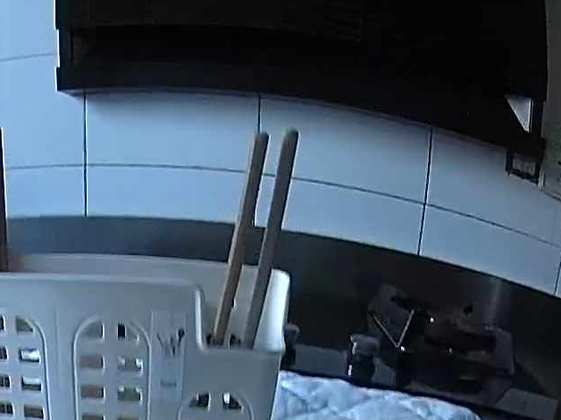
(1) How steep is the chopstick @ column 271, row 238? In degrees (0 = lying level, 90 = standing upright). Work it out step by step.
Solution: Ends: lower column 246, row 348; upper column 292, row 128
Axis, upper to lower (right, down, forward): (-0.19, 0.84, 0.50)
Up: (0.10, -0.99, -0.06)
Result: 63°.
